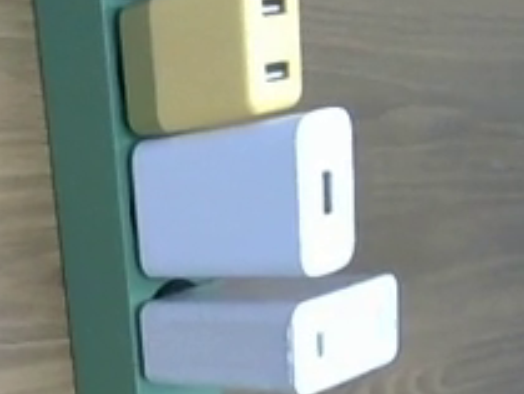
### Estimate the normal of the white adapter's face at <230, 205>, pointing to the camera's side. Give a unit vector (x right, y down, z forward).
x=-0.55, y=0.15, z=-0.82

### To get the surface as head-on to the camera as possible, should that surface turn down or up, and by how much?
Turn it 11 deg up.

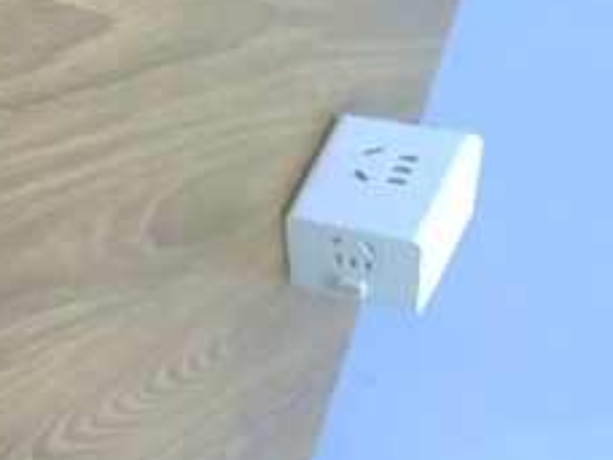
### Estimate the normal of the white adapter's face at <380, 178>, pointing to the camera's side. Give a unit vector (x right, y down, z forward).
x=-0.07, y=-0.56, z=-0.82

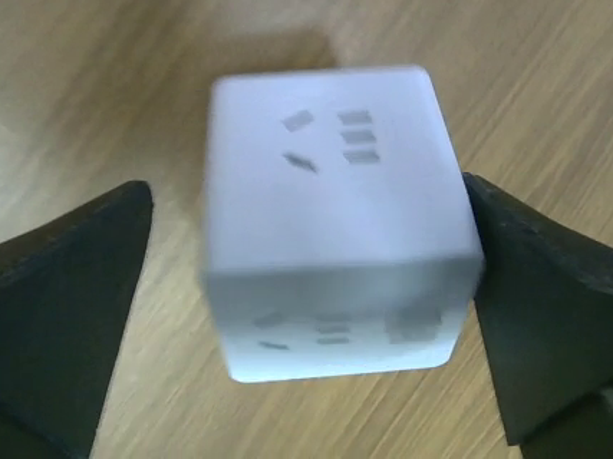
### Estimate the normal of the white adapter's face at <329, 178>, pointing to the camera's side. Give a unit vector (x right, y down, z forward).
x=0.00, y=-0.52, z=-0.85

